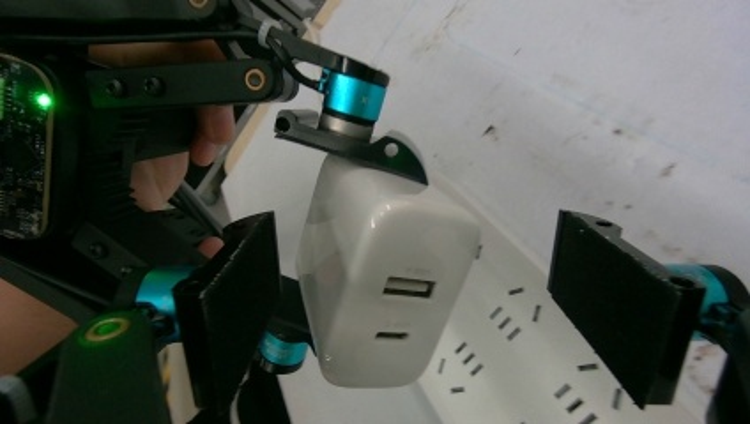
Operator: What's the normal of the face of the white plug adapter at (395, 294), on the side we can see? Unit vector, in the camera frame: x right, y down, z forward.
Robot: x=0.17, y=0.35, z=-0.92
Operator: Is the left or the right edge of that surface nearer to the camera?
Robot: left
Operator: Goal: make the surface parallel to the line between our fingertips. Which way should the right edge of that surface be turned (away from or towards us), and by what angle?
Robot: turn it 10 degrees towards us
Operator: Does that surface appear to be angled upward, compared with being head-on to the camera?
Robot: no
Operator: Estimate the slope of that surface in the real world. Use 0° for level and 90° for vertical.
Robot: 66 degrees
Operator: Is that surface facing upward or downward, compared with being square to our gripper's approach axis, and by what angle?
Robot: 3 degrees down
